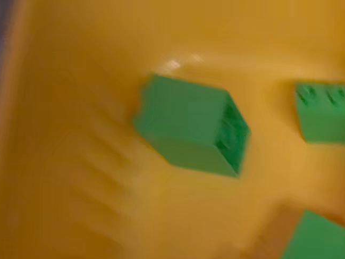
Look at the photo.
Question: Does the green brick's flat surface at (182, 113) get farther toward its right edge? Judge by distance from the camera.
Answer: nope

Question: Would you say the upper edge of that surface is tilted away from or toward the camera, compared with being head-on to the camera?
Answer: away

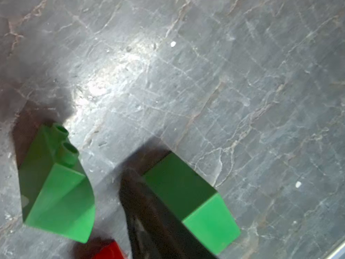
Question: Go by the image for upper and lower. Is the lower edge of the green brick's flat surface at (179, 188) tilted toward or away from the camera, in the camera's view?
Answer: toward

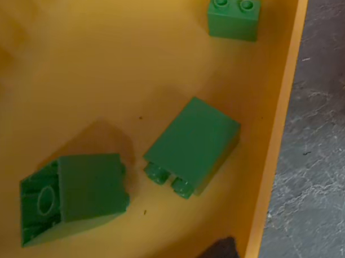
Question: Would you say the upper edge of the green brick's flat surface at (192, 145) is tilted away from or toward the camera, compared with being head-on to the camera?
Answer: away

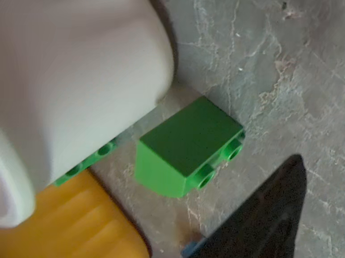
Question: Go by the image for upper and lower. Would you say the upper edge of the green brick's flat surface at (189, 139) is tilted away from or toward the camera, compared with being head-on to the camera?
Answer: away

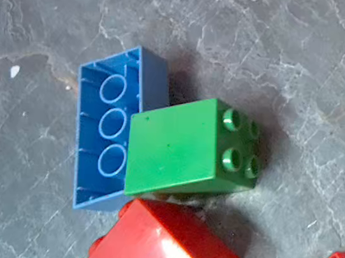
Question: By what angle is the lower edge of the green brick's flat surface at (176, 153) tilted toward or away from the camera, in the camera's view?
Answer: 15° toward

